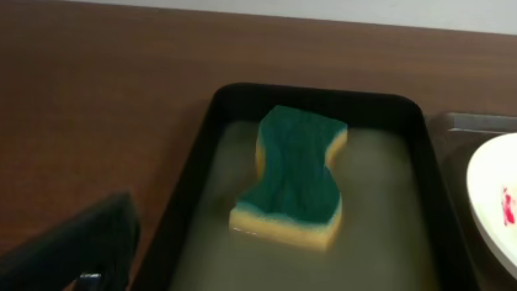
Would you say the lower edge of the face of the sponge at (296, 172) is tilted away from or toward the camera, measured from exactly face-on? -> Toward the camera.
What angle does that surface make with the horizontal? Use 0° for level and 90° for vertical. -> 2 deg.
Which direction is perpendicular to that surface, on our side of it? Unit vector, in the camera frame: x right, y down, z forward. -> (0.01, -0.75, -0.66)
